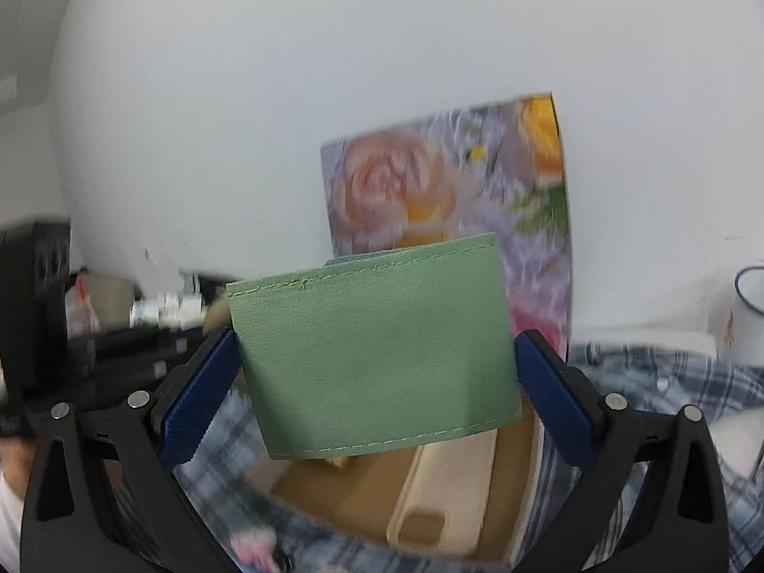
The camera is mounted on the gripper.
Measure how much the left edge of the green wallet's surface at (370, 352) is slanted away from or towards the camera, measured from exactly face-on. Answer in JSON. {"direction": "away", "degrees": 4}
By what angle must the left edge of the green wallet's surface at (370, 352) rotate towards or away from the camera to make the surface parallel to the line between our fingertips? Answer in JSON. {"turn": "towards", "degrees": 3}
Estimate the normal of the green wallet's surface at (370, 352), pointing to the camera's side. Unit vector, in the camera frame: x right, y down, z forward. x=-0.03, y=0.04, z=-1.00
